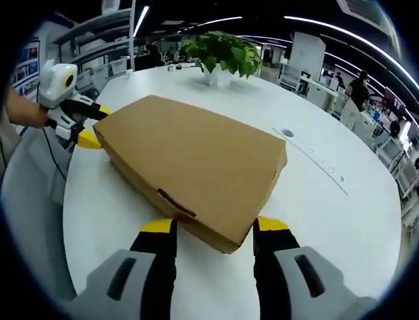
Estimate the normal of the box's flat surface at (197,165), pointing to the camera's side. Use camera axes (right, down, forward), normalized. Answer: [0.03, -0.70, -0.71]
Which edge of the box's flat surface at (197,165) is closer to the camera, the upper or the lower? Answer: The lower edge.
